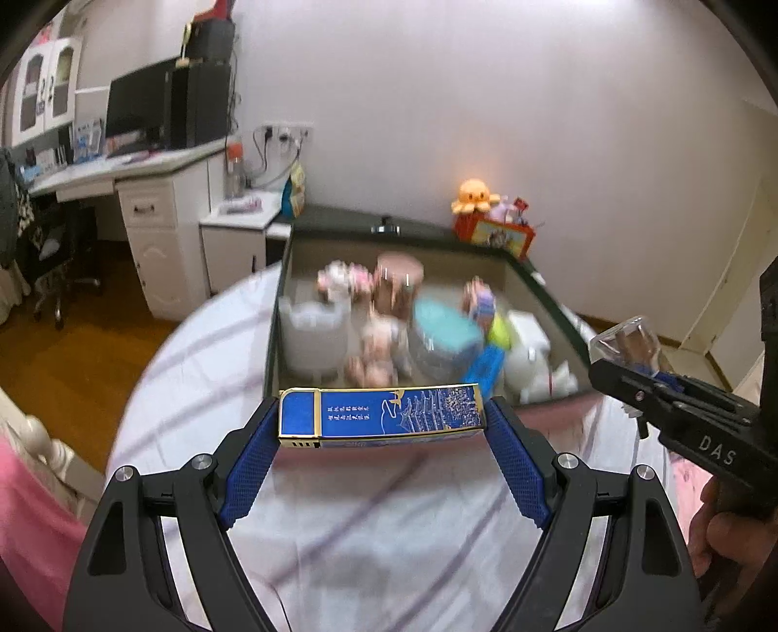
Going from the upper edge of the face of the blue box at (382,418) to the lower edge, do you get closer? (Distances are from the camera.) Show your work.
Normal (right, down, forward): x=0.13, y=-0.61, z=-0.78
Result: Yes.

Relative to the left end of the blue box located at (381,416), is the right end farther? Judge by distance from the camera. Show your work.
Ends: right (483,407); left (278,418)
Axis, left to right (right, down, forward): x=0.99, y=-0.01, z=0.17
Result: Yes.

